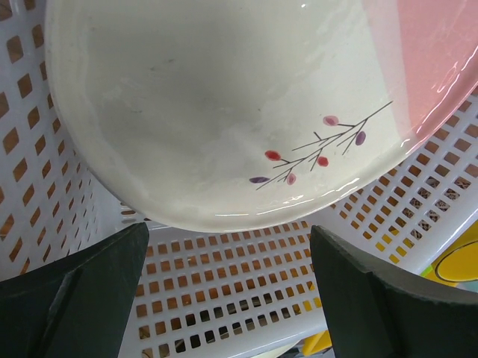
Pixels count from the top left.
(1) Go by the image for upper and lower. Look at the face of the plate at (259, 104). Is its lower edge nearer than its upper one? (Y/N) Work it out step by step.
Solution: Normal (right, down, forward): x=0.33, y=0.72, z=-0.61
Result: N
